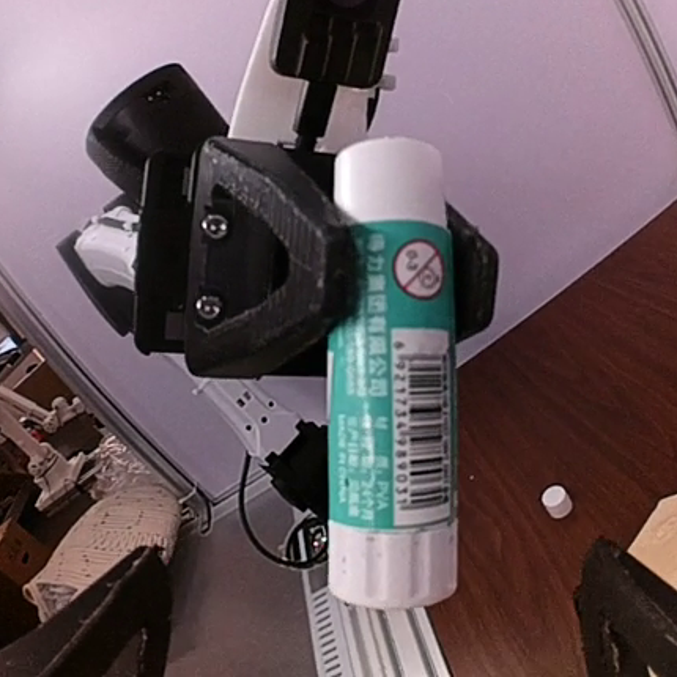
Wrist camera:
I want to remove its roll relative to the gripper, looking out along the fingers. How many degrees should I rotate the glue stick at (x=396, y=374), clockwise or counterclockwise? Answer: turn it 4 degrees CCW
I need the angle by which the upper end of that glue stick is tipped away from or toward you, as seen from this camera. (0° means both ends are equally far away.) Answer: 4 degrees away
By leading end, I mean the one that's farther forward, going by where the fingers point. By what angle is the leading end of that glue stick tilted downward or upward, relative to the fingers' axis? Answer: 55 degrees up
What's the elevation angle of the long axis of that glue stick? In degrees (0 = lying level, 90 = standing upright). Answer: 41 degrees
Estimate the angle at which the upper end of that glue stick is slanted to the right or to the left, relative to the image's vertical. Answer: 2 degrees right
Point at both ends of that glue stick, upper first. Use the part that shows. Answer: (x=403, y=139) and (x=385, y=608)
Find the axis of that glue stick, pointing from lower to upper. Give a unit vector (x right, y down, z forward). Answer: (0.05, -0.99, 0.11)
